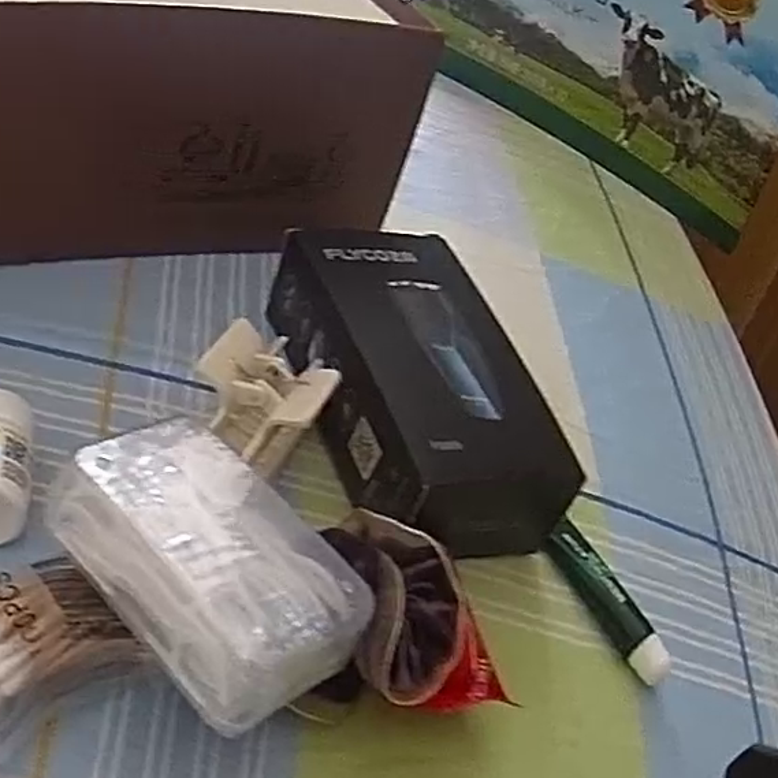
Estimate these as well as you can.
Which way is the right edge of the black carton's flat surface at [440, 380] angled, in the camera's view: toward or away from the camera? away
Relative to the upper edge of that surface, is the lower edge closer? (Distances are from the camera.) yep
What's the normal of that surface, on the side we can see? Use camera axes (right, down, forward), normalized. [0.38, -0.68, -0.62]
